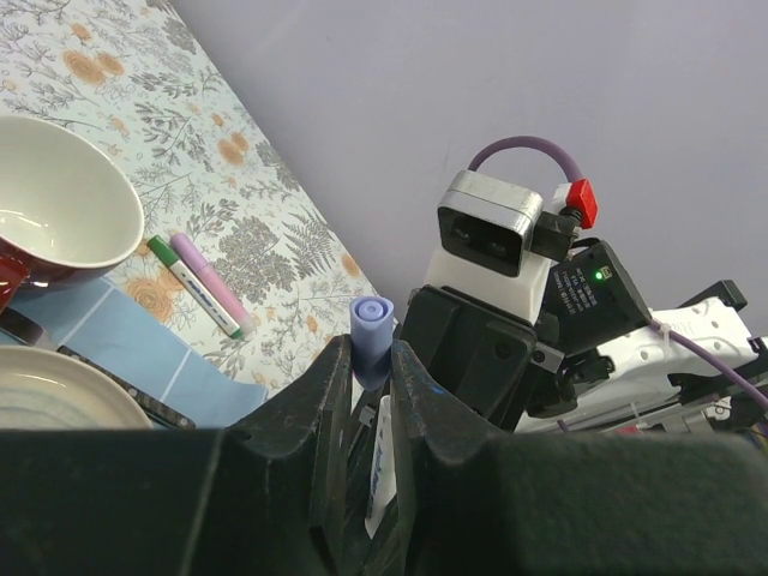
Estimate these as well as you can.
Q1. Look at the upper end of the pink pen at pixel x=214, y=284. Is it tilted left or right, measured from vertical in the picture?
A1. Left.

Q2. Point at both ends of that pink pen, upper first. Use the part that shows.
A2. x=173, y=235 and x=253, y=331

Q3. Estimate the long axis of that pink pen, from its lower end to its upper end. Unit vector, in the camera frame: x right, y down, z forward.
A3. x=-0.55, y=-0.78, z=-0.29

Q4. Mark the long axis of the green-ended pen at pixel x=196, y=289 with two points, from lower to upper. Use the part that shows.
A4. x=240, y=338 and x=151, y=238

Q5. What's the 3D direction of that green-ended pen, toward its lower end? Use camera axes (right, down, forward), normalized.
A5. x=0.59, y=0.77, z=0.25

